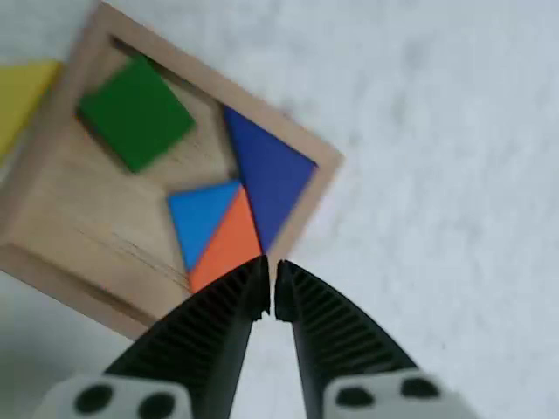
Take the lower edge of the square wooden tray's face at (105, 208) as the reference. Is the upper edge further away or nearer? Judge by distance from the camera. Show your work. Normal (right, down, forward): [0.08, 0.15, -0.99]
Result: nearer
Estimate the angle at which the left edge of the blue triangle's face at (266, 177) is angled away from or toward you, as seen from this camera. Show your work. Normal (right, down, forward): [0.11, 0.12, -0.99]
Result: 4° toward me
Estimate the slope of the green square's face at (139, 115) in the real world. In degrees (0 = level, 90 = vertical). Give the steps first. Normal (right, down, forward): [0.10, 0.11, -0.99]
Up: [0.09, 0.13, -0.99]
Result: 1°
